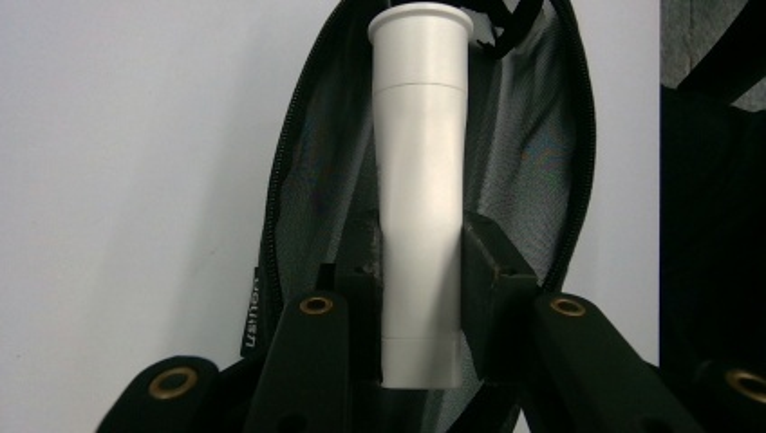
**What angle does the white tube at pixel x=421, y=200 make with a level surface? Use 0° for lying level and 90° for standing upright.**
10 deg

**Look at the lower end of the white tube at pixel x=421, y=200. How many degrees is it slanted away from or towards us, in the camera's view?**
towards us by 5 deg

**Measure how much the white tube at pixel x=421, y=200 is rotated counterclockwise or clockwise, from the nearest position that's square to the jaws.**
clockwise by 1 deg

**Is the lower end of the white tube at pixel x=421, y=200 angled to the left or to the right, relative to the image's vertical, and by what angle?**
to the left by 1 deg

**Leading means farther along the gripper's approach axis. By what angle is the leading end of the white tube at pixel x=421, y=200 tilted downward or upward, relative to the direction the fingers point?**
upward by 71 deg

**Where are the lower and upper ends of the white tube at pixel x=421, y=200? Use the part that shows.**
x=419, y=390 and x=424, y=2

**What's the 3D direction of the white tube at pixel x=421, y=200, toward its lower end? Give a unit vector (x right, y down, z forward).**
(-0.02, 1.00, -0.03)

